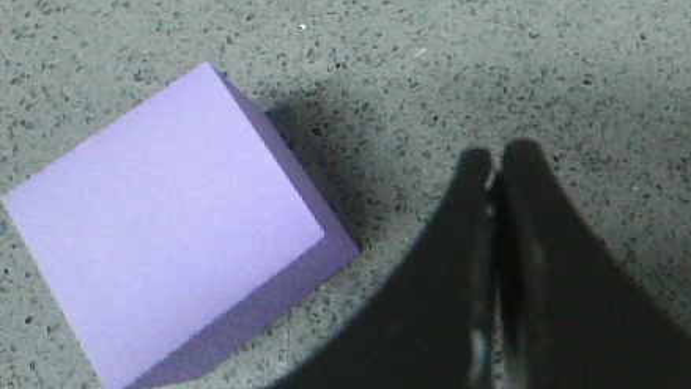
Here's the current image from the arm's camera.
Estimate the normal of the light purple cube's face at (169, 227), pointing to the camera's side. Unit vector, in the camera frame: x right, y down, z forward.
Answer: [-0.16, -0.12, -0.98]
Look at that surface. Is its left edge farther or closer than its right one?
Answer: farther
